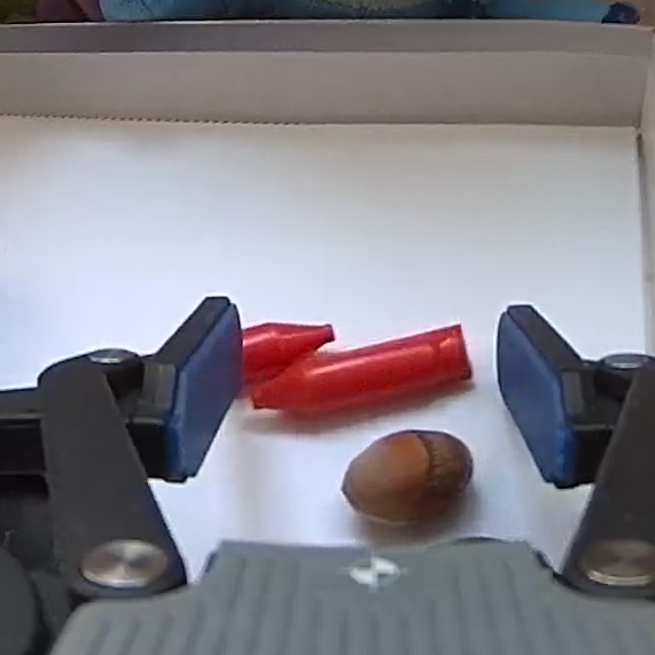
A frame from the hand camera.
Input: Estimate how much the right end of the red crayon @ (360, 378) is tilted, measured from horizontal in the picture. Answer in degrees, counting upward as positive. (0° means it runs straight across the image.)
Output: 13
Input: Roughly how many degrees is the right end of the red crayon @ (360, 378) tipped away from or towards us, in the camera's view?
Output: towards by 1°
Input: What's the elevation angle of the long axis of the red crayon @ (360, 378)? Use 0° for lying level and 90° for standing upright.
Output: 1°
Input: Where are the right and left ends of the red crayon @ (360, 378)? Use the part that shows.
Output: (468, 353) and (252, 401)
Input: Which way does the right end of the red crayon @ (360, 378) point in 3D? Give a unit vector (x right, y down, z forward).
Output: x=0.98, y=-0.22, z=-0.04
